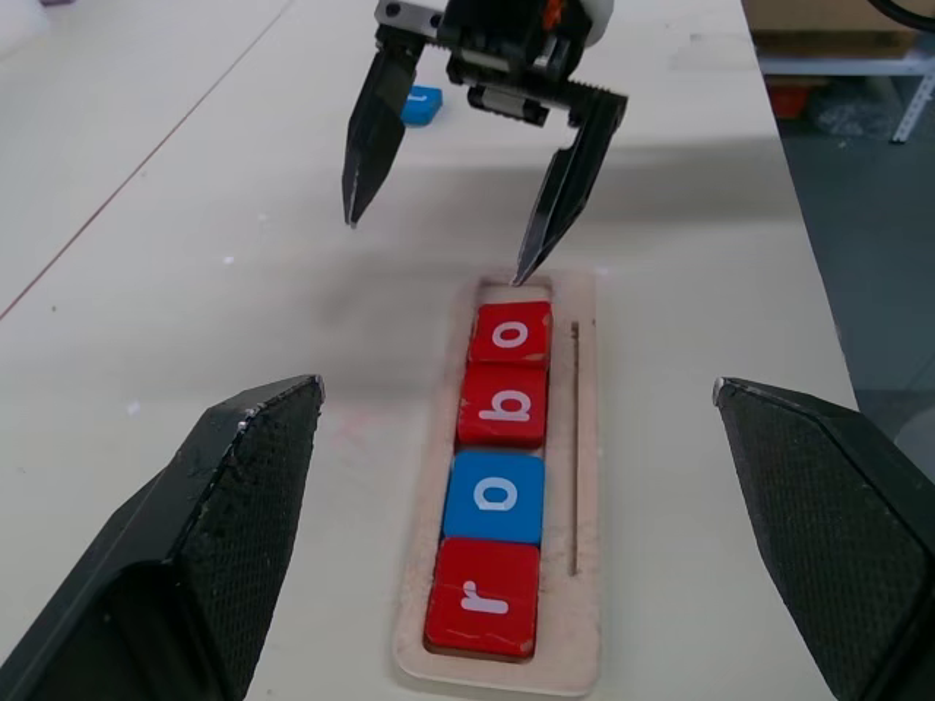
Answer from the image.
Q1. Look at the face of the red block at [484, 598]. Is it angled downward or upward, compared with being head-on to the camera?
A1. up

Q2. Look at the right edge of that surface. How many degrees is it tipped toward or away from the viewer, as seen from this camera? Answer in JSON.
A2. {"direction": "toward", "degrees": 5}

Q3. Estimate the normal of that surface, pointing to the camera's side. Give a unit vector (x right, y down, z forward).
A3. (-0.10, -0.64, -0.76)

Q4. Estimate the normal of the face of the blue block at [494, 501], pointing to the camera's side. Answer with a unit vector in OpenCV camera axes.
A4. (-0.10, -0.66, -0.75)

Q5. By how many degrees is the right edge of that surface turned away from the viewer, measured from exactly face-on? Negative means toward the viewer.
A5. -4

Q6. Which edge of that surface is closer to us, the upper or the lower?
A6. the lower edge

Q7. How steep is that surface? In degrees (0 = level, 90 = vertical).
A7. 2°

